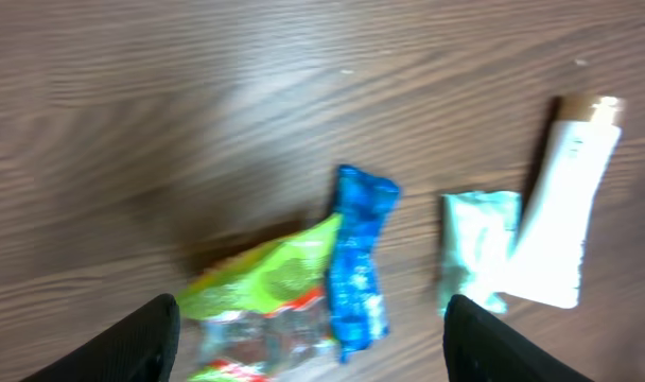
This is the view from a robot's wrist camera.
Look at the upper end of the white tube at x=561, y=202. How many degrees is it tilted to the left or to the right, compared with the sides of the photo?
18 degrees right
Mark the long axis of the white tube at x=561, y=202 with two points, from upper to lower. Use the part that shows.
x=595, y=96 and x=529, y=300
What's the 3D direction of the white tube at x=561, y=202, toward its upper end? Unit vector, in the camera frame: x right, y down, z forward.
(0.15, -0.96, -0.22)
